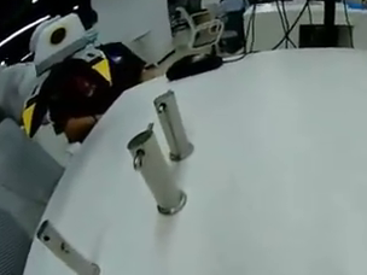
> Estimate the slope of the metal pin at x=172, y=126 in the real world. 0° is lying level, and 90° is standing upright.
87 degrees
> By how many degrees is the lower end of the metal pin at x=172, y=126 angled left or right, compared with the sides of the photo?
right by 19 degrees
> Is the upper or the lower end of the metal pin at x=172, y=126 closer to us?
the upper end
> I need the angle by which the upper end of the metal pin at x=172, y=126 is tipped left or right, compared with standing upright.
0 degrees
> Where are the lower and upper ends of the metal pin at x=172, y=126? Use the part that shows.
x=184, y=158 and x=162, y=94
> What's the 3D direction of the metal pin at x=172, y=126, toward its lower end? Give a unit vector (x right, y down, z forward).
[0.32, 0.80, 0.51]
